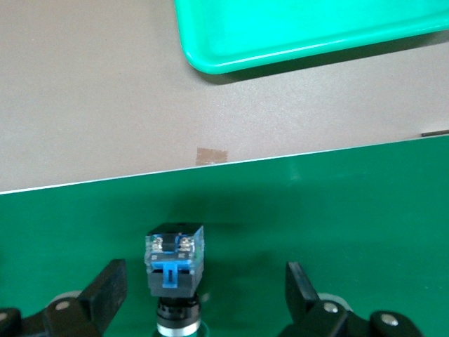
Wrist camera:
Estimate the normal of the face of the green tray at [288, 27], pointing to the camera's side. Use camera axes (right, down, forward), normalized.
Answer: (-0.11, 0.04, -0.99)
